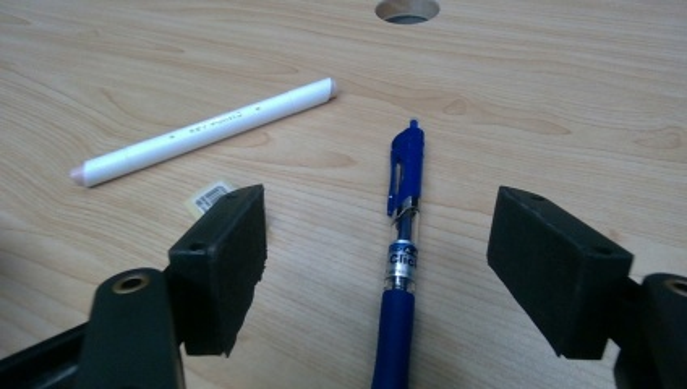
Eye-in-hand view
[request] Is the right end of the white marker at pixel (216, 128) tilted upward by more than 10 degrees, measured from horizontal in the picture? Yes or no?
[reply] Yes.
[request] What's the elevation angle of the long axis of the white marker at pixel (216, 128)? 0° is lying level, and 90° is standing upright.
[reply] 0 degrees.
